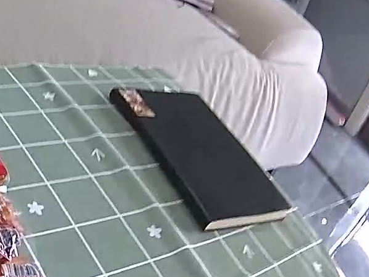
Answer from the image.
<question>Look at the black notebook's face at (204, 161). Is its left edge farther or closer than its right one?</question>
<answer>Closer</answer>
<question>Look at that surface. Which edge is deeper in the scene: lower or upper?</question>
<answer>The upper edge</answer>
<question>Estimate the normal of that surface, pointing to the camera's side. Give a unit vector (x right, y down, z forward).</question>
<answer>x=0.43, y=-0.76, z=-0.48</answer>
